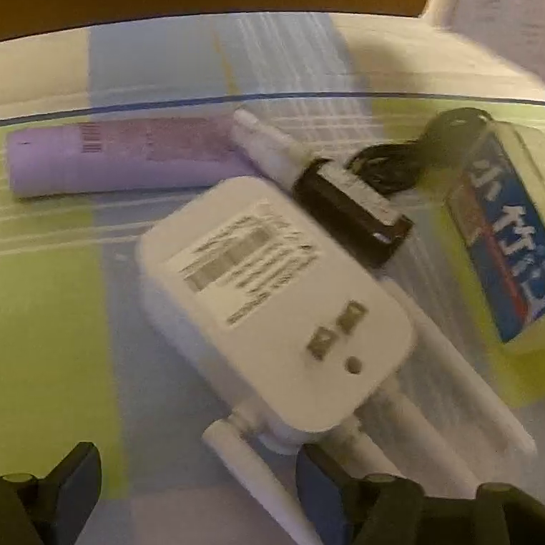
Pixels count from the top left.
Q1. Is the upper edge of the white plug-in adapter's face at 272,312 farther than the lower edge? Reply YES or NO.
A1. YES

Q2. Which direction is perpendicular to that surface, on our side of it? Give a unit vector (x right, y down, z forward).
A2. (0.11, -0.51, -0.85)

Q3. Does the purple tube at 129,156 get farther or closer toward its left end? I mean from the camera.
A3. closer

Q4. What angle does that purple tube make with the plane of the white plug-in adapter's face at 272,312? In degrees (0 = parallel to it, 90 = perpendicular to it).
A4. 14 degrees

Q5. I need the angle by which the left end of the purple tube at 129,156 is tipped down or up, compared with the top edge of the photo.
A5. down by 3 degrees

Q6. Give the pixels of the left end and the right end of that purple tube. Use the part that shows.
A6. 6,166 and 254,152

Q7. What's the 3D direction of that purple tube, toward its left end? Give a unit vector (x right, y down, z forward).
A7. (-0.89, 0.09, -0.44)

